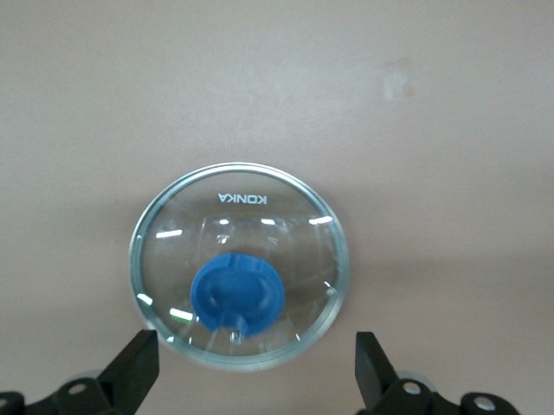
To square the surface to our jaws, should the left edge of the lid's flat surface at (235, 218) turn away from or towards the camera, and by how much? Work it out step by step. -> Normal (right, down, forward): (0.05, 0.18, -0.98)
Line between the fingertips: (1.00, -0.02, -0.01)
Result: turn it 3° away from the camera
